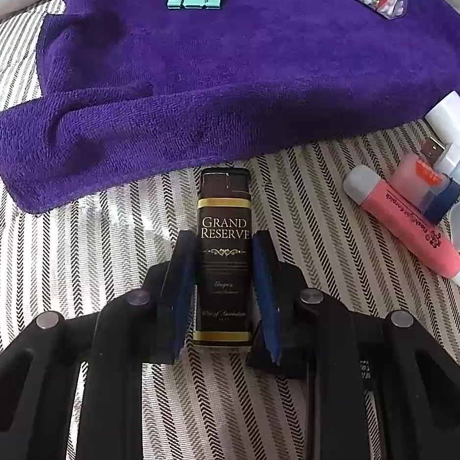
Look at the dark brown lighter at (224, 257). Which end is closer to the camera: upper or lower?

lower

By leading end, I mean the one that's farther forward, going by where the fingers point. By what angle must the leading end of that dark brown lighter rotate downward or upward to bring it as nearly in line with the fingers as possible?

turn it down by 45°

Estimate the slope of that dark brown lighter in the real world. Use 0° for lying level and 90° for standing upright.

0°

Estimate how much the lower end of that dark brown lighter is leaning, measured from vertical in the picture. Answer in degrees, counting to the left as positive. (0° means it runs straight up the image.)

-1

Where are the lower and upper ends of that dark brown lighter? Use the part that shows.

(225, 346) and (223, 167)

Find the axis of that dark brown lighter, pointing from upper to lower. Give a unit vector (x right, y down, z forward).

(0.02, 0.96, -0.29)

